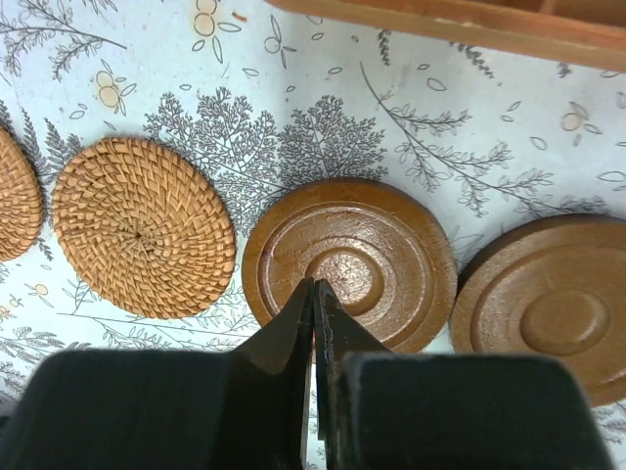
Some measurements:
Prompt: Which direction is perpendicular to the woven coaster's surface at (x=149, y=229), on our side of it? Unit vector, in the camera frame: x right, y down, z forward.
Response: [-0.17, 0.39, -0.91]

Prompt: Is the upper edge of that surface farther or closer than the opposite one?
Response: Closer.

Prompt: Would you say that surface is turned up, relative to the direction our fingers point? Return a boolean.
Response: True

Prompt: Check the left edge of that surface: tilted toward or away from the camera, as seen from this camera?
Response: Away from the camera.

